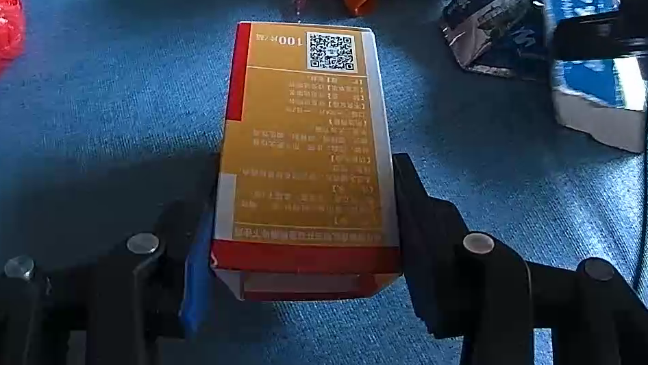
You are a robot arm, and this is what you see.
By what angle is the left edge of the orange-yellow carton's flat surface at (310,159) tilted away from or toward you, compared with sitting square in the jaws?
6 degrees toward me
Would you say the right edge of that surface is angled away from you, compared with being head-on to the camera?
yes
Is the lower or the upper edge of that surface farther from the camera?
the upper edge
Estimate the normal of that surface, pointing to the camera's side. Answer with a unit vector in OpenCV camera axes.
(0.16, -0.41, -0.90)
